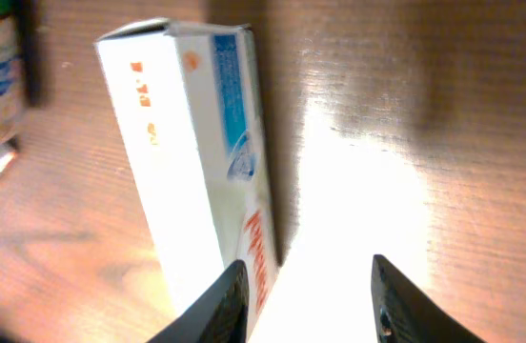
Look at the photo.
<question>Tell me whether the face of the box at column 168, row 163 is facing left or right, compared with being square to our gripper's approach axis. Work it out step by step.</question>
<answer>Normal (right, down, forward): x=-0.33, y=0.42, z=-0.84
Fingers: x=0.12, y=-0.42, z=0.90
Result: Left</answer>
